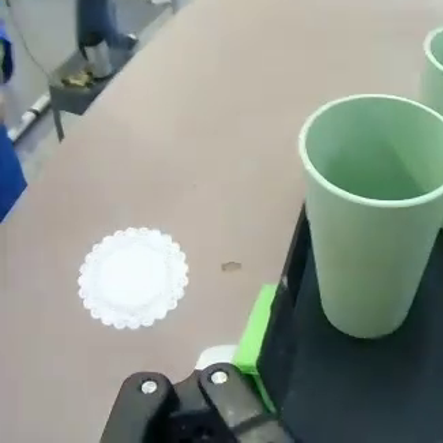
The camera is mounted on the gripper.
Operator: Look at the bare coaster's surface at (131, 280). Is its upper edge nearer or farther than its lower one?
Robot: farther
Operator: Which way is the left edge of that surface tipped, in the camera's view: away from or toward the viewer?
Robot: away from the viewer
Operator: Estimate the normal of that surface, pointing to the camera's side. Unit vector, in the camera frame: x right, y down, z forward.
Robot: (-0.14, -0.64, -0.76)
